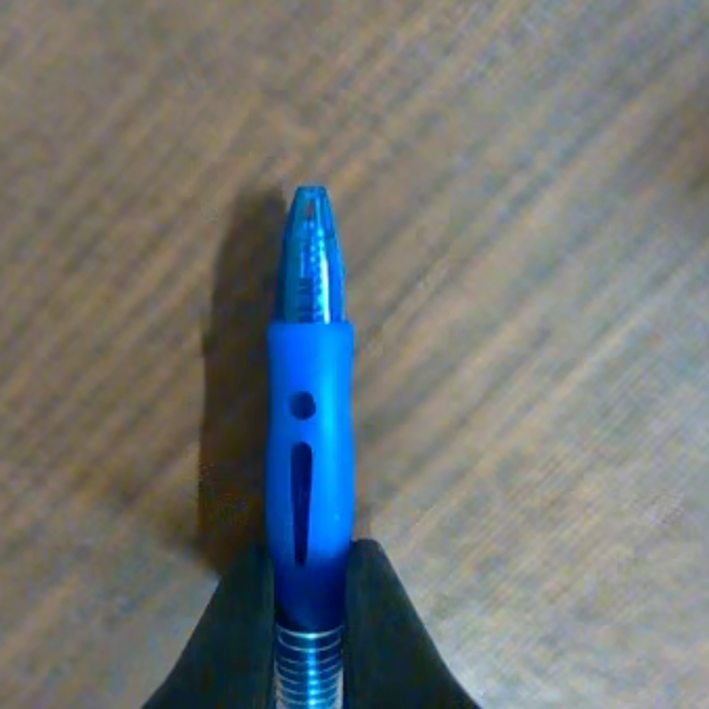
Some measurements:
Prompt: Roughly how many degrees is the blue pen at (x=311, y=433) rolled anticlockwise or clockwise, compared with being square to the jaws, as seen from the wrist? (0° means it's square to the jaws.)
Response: anticlockwise by 1 deg

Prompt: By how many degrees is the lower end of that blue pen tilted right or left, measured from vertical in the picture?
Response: 0 deg

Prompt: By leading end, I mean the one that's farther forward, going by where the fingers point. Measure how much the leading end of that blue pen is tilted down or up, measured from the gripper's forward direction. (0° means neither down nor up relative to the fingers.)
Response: up by 65 deg

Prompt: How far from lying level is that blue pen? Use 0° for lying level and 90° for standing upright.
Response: 8 deg

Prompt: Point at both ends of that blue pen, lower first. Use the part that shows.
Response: (x=312, y=705) and (x=309, y=187)

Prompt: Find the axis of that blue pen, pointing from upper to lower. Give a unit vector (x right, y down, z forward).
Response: x=0.00, y=1.00, z=0.05

